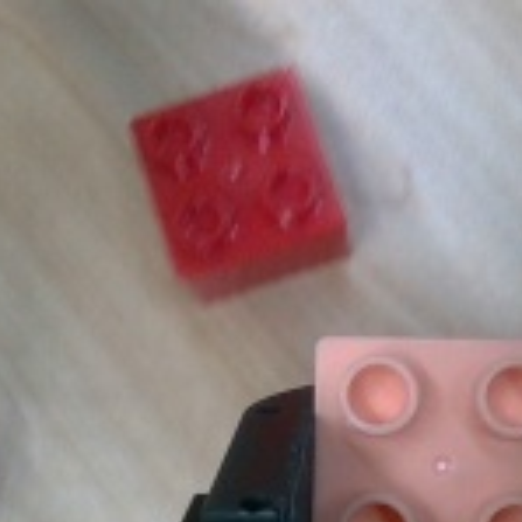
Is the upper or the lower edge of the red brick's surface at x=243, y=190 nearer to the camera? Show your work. Normal (right, down, forward): x=-0.14, y=-0.24, z=-0.96
Result: Lower
